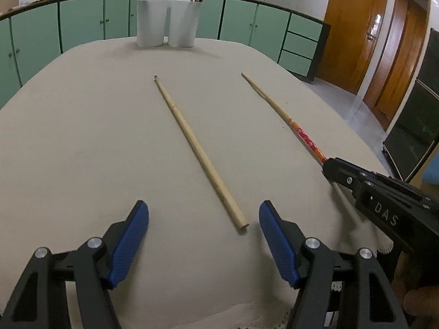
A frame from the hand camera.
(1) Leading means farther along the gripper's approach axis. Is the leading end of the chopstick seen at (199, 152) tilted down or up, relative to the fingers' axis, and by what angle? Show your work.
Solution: Ends: upper (154, 76); lower (244, 228)
Axis, lower to upper (right, down, forward): (-0.45, -0.70, 0.55)
Fingers: (-0.09, -0.31, 0.95)
Result: Up by 32 degrees.
